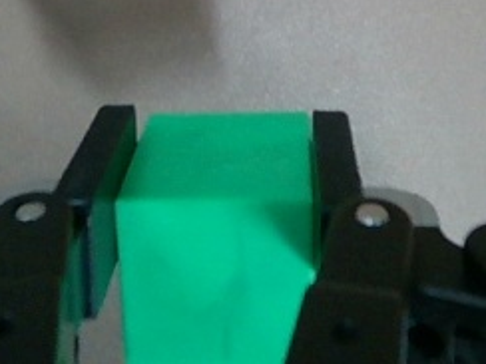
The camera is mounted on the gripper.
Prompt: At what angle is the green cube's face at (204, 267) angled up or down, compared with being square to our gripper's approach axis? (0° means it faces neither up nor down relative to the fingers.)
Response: 3° down

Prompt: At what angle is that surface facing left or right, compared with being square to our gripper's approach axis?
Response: 1° left

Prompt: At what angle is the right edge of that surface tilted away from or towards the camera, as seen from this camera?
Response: 7° towards

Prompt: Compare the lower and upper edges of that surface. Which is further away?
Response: Lower

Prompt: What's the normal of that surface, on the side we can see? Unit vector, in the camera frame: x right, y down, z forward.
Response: [-0.06, 0.48, -0.88]

